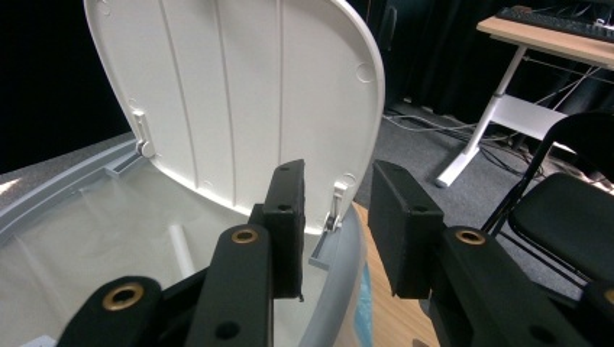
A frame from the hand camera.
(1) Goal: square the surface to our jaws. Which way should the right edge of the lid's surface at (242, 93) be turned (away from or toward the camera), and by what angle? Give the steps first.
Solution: Normal (right, down, forward): (-0.40, 0.59, -0.70)
Line between the fingertips: (1.00, 0.01, 0.01)
Result: turn it 24° away from the camera
